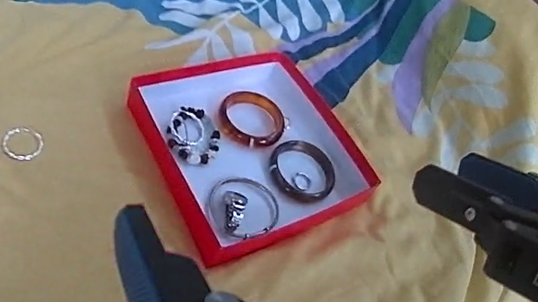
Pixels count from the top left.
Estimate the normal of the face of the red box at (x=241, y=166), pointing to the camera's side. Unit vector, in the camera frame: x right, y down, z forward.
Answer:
x=0.36, y=-0.62, z=-0.69
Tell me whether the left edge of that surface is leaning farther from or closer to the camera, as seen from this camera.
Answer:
Closer.
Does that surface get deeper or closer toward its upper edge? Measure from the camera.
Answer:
Deeper.
